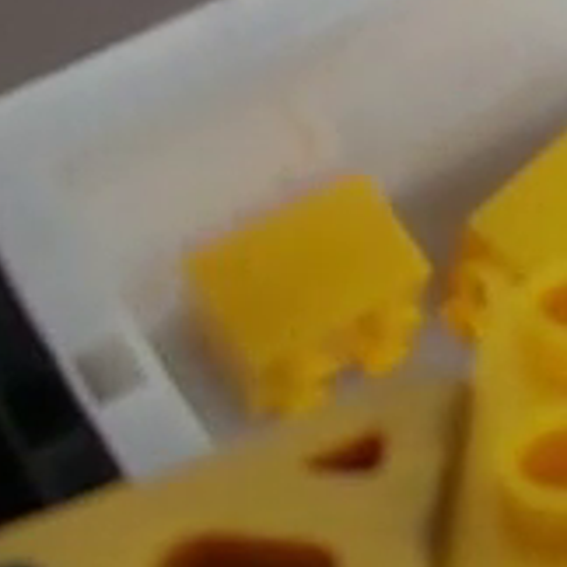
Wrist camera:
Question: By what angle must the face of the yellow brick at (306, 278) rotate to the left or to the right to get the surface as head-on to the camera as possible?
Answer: Turn it to the left by 5°.

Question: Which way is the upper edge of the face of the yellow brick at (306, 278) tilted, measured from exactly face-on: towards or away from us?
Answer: Away from us.

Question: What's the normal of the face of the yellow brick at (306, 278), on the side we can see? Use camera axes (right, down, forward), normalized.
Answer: [0.07, -0.33, -0.94]

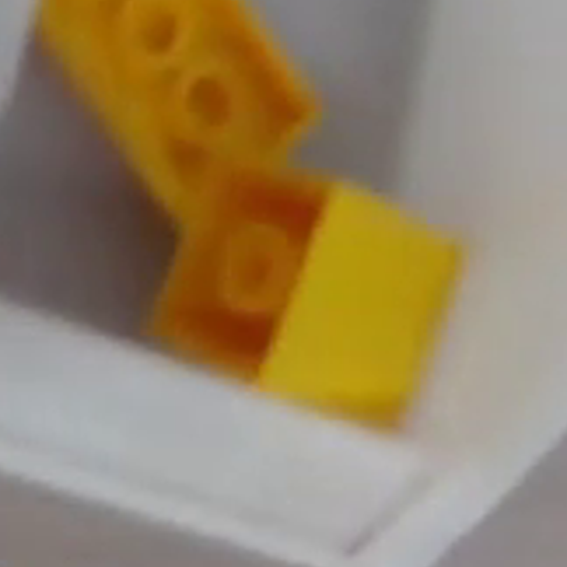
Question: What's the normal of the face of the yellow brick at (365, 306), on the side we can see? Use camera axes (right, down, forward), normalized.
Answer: [0.64, 0.21, -0.74]

